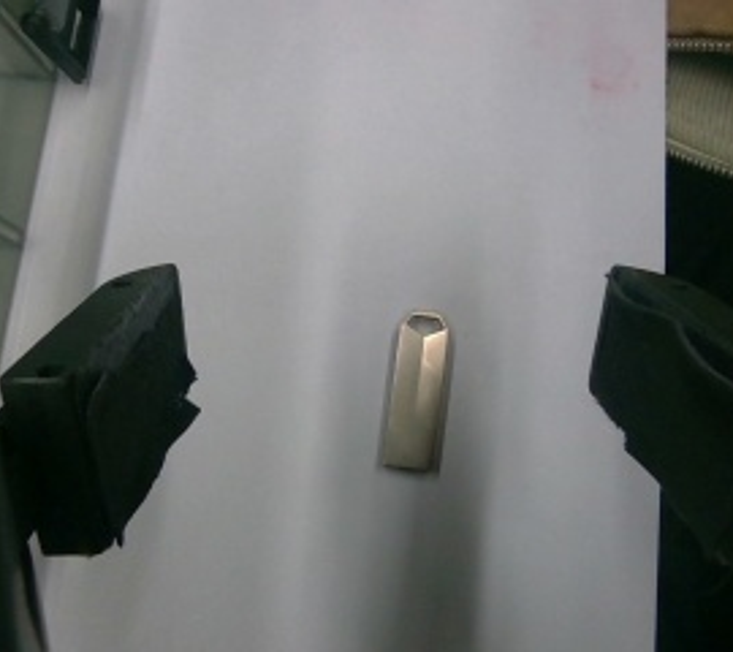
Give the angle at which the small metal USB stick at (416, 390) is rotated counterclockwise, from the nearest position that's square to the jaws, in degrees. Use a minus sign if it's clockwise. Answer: -9
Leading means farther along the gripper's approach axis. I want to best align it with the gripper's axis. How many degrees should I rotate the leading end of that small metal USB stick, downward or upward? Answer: Turn it down by 63 deg
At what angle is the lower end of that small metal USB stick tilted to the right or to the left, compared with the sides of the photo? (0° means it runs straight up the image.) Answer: Left by 7 deg
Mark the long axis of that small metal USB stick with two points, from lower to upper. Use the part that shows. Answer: (407, 471) and (426, 312)
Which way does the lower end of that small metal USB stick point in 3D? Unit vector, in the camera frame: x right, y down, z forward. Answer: x=-0.14, y=0.98, z=-0.17
